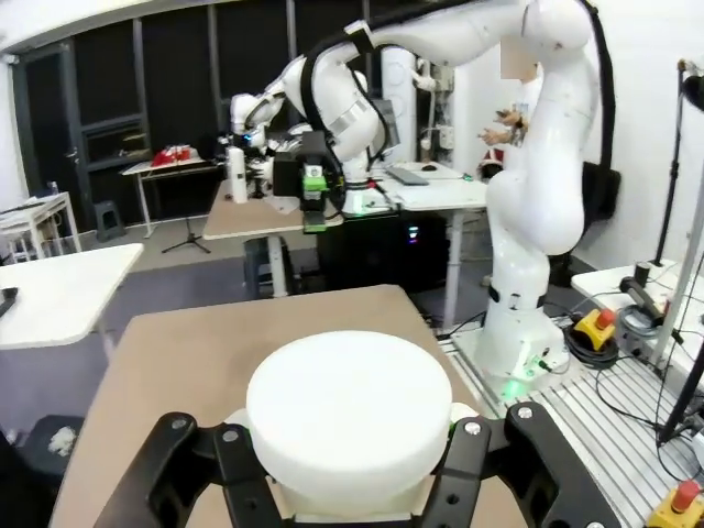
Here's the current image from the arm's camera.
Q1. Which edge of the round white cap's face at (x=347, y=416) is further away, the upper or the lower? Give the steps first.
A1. Normal (right, down, forward): (-0.07, -0.85, -0.53)
Result: Upper.

